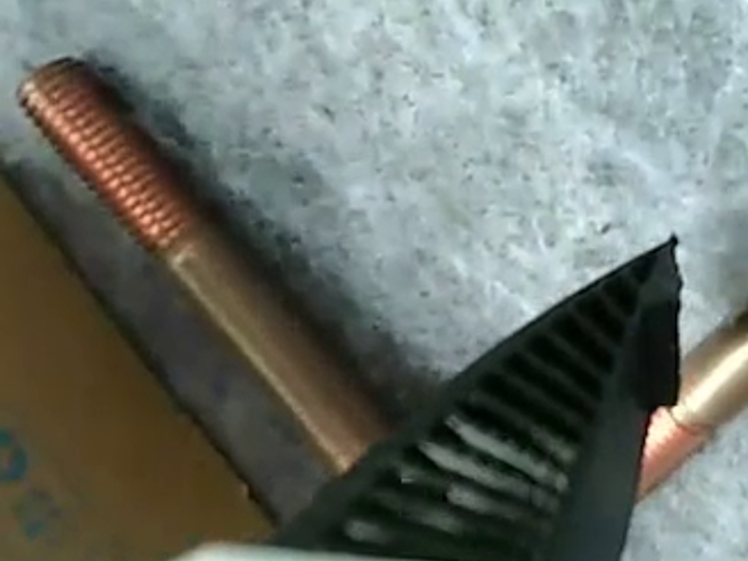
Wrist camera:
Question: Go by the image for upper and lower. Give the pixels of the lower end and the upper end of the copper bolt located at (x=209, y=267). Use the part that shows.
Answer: (x=367, y=450) and (x=38, y=69)

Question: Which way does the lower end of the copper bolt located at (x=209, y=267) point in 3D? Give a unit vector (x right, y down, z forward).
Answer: [0.63, 0.77, 0.02]

